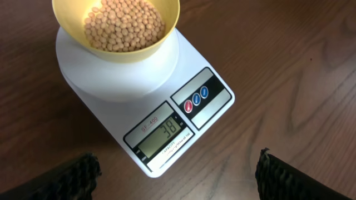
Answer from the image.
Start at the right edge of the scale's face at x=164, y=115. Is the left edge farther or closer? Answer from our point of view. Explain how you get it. Normal (right, down, forward): x=0.24, y=-0.18, z=-0.95
Result: closer
